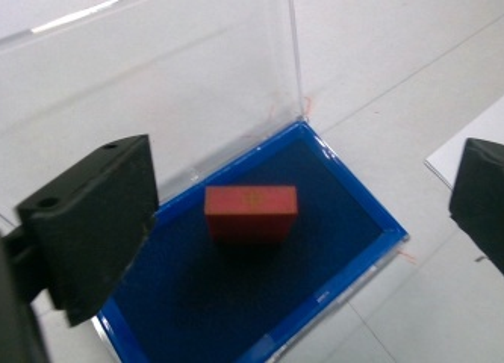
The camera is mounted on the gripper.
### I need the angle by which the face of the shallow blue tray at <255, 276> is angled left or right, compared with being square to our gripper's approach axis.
right by 8 deg

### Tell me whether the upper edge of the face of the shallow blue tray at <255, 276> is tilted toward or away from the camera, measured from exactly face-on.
away from the camera

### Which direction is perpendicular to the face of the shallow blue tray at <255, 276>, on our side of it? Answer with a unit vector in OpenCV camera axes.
x=0.03, y=-0.42, z=-0.91

